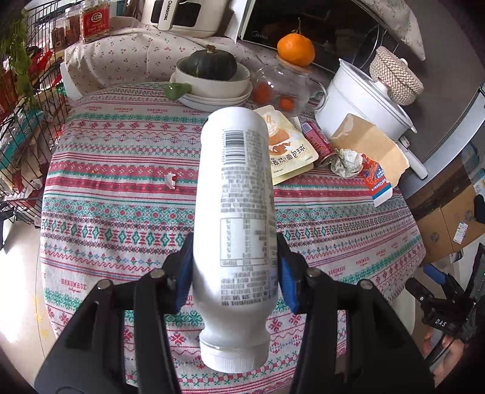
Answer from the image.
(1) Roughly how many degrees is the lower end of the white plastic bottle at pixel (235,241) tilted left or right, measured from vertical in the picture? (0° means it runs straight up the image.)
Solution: 1 degree left
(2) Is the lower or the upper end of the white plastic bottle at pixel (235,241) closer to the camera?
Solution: lower
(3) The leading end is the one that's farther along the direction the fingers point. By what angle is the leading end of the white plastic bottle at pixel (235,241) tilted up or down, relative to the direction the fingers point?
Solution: 53 degrees up
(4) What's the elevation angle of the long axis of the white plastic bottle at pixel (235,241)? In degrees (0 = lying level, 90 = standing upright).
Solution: 10 degrees
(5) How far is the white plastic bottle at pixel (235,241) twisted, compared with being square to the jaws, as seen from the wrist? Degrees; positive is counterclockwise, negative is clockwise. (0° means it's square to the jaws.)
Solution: -1
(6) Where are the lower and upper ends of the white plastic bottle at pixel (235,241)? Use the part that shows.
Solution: (232,372) and (237,107)
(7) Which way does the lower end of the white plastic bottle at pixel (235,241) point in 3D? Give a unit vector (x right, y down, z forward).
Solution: (0.00, 0.94, -0.33)
